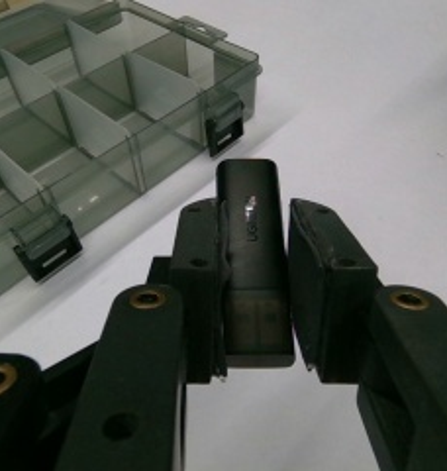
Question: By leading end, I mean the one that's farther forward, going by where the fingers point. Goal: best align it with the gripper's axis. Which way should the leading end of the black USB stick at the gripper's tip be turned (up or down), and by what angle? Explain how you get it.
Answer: Ends: upper (248, 158); lower (259, 367)
Axis, lower to upper (right, down, forward): (-0.02, -0.90, 0.44)
Fingers: (0.00, -0.30, 0.95)
Result: Turn it down by 47°

